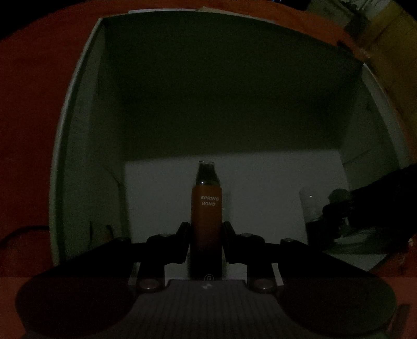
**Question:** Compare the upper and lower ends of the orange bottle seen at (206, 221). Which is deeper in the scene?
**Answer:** upper

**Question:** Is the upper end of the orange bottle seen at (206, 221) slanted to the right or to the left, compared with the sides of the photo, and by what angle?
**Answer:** 2 degrees right

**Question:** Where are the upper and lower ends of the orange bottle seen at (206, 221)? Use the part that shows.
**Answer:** (209, 161) and (204, 280)

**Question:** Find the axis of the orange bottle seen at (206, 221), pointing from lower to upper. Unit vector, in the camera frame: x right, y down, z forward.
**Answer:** (0.04, -0.92, 0.40)

